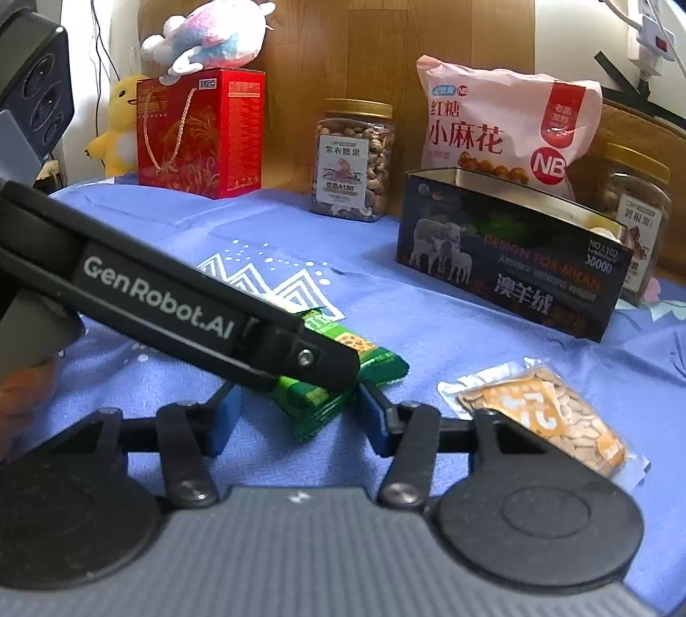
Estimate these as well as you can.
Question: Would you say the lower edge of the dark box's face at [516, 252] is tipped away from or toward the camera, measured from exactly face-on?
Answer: away from the camera

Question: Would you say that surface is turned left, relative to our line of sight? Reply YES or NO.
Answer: YES

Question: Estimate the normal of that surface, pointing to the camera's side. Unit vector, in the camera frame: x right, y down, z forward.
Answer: (-0.66, 0.34, -0.67)

